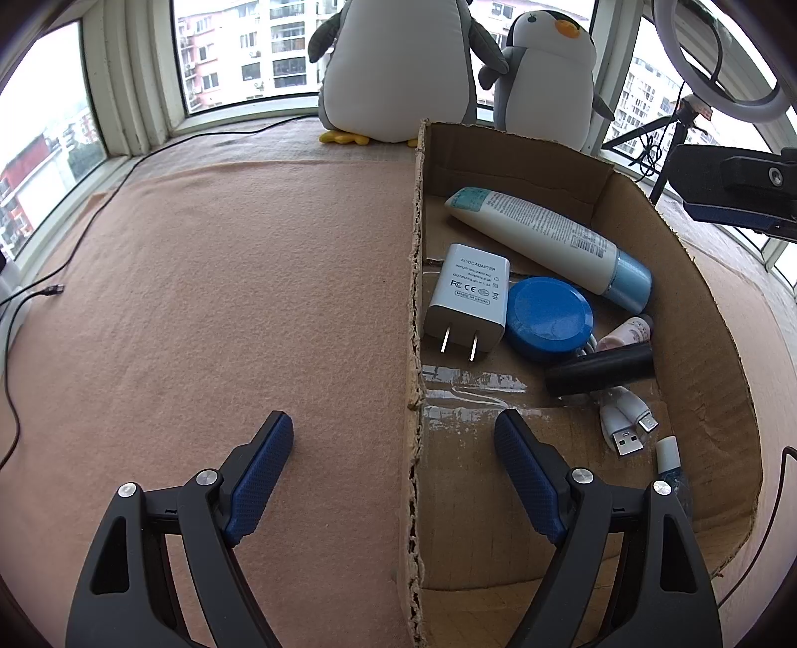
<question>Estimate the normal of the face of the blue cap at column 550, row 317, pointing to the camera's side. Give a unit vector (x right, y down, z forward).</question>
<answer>x=-0.12, y=-0.57, z=-0.81</answer>
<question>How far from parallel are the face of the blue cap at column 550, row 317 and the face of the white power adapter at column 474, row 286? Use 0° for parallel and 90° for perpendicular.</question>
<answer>10 deg</answer>
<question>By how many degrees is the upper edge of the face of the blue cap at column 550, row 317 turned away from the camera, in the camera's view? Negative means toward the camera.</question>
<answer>38</answer>
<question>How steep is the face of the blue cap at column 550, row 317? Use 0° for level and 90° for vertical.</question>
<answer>11 deg</answer>
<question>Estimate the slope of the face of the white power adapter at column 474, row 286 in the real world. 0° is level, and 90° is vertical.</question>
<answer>1 deg</answer>
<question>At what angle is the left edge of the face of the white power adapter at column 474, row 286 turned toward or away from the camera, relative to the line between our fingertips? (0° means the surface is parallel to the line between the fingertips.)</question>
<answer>toward the camera by 2 deg</answer>
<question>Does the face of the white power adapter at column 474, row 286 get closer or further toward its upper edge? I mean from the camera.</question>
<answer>further</answer>
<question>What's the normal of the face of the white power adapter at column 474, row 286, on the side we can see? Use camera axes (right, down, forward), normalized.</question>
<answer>x=0.06, y=-0.58, z=-0.81</answer>
